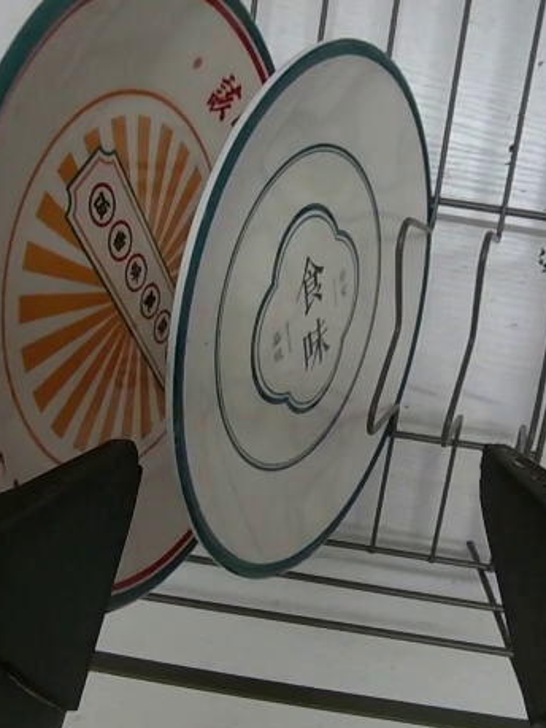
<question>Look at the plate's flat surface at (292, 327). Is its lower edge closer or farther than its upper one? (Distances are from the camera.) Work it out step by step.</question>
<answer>Normal (right, down, forward): [0.84, 0.21, -0.51]
Result: Farther.</answer>
